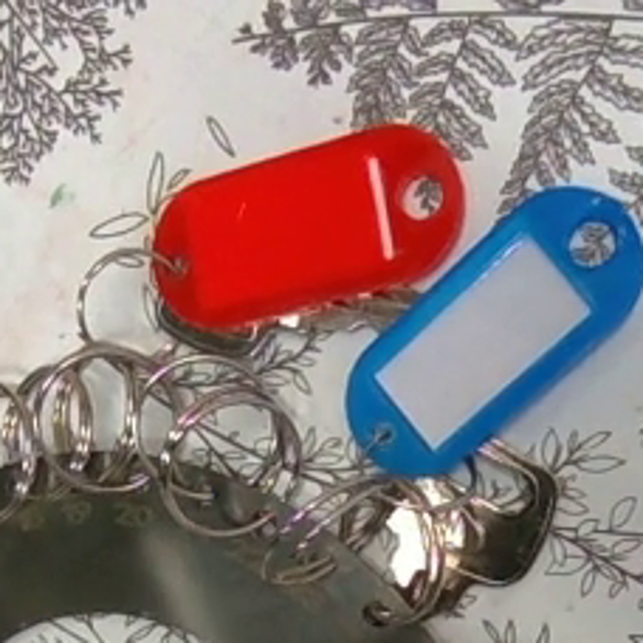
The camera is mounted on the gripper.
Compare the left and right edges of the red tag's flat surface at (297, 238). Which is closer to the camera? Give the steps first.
Normal (right, down, forward): [-0.31, -0.11, -0.94]
Result: right

